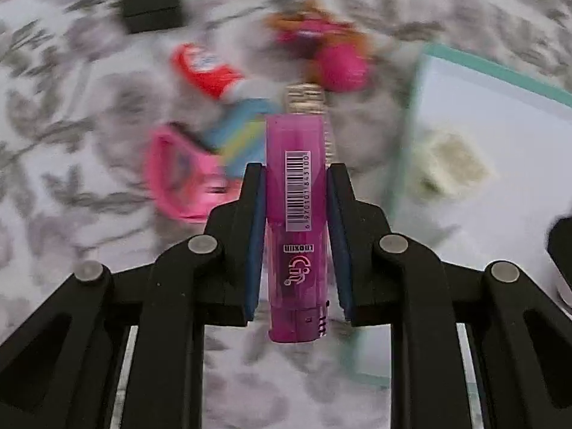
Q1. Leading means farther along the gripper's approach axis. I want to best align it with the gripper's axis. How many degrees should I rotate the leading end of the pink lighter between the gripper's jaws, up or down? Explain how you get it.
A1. Ends: upper 293,113; lower 302,342
Axis, lower to upper (right, down, forward): (-0.04, -0.97, -0.24)
Fingers: (0.00, -0.59, 0.81)
Result: turn it 68 degrees down

